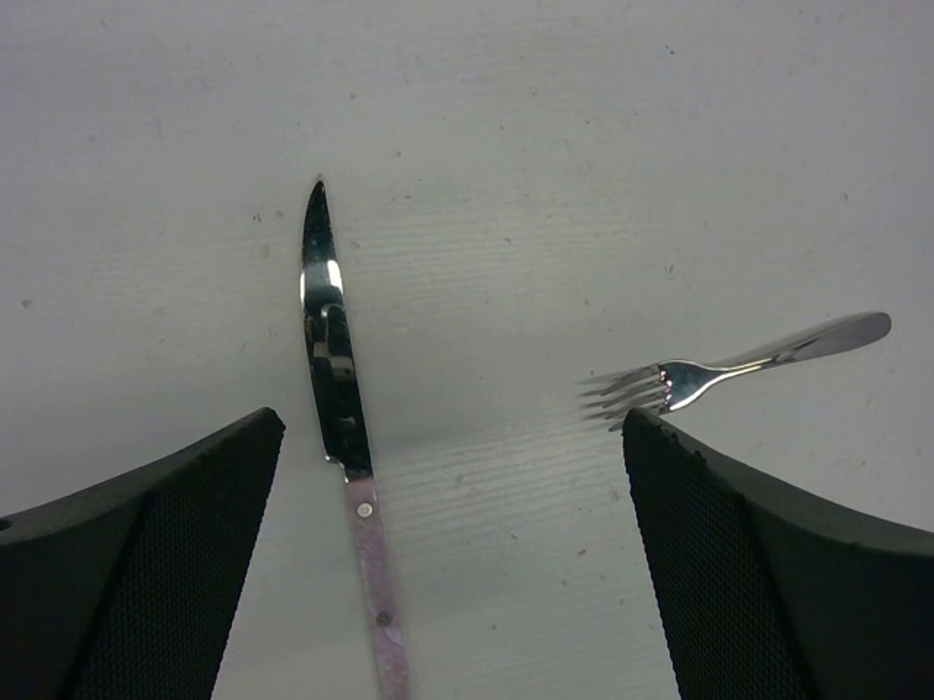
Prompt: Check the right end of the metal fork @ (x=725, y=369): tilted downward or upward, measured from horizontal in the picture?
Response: up

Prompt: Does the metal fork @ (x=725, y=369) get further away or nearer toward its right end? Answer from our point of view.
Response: further away

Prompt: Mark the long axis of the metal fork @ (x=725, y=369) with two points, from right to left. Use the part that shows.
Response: (x=892, y=322) and (x=585, y=407)

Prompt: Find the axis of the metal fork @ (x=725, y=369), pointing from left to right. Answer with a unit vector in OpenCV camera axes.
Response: [0.96, -0.23, 0.18]

